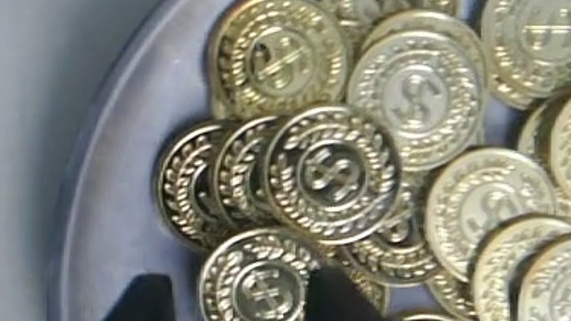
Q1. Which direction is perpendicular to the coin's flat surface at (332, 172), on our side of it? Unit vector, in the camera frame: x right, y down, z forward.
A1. (0.10, 0.18, -0.98)

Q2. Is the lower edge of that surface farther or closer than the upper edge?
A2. Farther

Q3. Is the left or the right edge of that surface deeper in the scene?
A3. Right

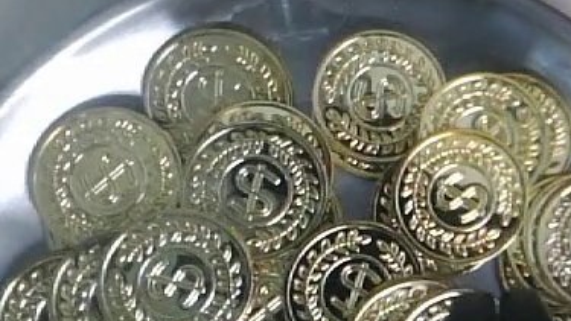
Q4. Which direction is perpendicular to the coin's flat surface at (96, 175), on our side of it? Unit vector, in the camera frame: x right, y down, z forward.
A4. (-0.15, -0.01, -0.99)

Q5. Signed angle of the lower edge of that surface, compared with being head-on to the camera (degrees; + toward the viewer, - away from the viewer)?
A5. 0

